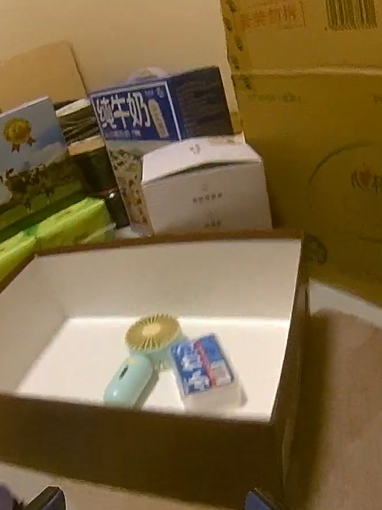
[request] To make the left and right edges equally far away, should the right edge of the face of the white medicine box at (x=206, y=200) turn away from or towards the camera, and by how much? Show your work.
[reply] Normal (right, down, forward): (0.07, 0.42, -0.90)
Result: Turn it 6 deg towards the camera.
